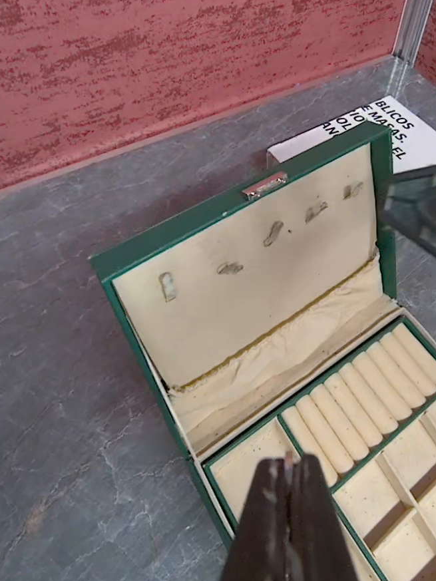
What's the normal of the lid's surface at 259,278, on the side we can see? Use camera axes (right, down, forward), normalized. [0.47, 0.47, -0.75]
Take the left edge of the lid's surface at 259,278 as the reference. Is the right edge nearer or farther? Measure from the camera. farther
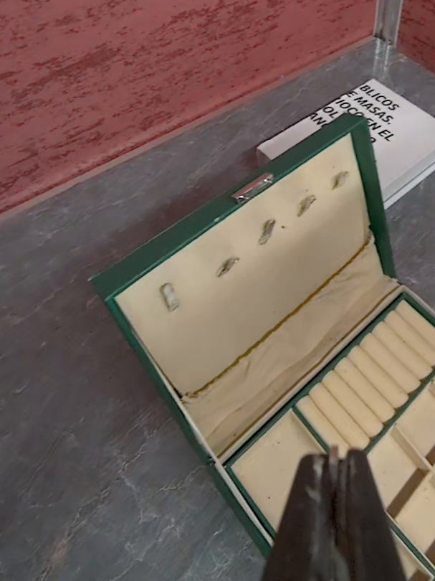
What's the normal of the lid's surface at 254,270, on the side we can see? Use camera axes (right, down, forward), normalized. [0.50, 0.39, -0.77]
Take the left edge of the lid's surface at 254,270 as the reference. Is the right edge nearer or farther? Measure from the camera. farther
